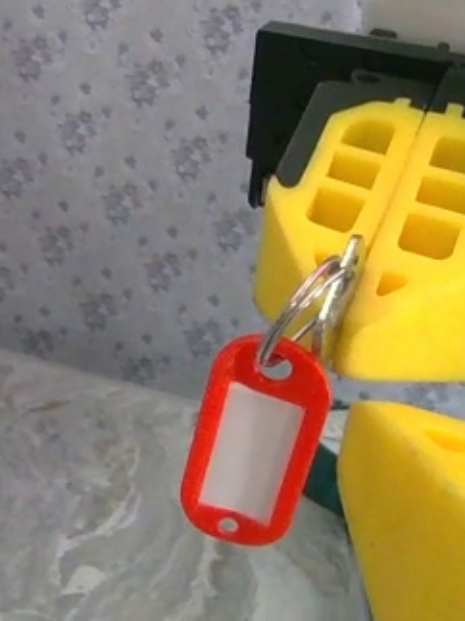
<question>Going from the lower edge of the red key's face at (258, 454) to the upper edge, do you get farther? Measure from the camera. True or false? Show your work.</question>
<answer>Normal (right, down, forward): [-0.08, 0.32, -0.94]
Result: False</answer>
